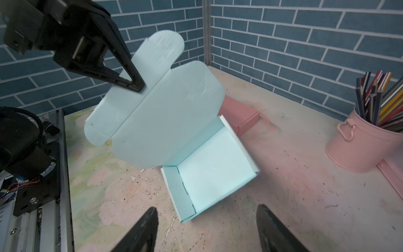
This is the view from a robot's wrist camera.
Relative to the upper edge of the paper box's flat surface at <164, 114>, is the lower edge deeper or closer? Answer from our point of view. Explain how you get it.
Normal (right, down, forward): (0.13, 0.52, -0.85)
Result: deeper
